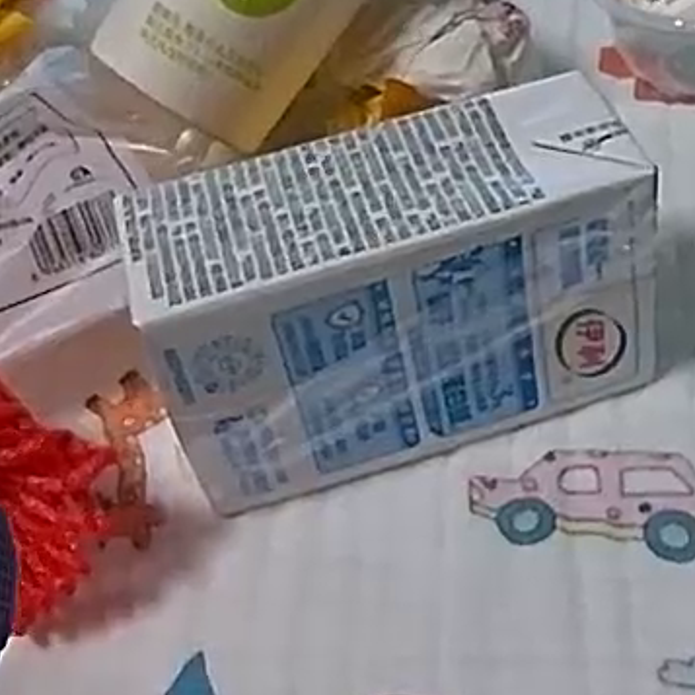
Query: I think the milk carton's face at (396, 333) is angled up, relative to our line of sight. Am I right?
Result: no
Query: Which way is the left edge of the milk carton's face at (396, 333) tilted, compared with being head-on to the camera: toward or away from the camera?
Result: toward
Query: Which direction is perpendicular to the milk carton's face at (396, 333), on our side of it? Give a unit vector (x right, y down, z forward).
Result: (0.25, 0.67, -0.70)
